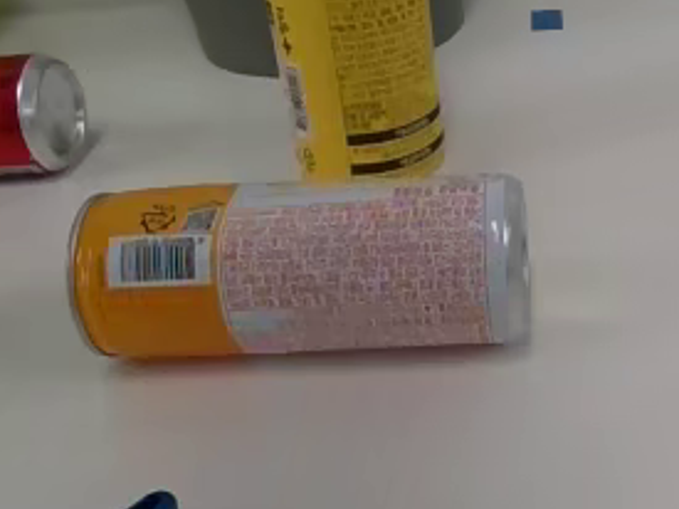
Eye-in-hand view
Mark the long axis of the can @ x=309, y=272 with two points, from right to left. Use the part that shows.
x=529, y=271 and x=68, y=272
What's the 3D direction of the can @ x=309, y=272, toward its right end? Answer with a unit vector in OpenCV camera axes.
(0.97, 0.00, -0.23)
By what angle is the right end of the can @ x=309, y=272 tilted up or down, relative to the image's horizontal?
0°
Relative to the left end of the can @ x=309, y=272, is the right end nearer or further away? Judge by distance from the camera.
nearer
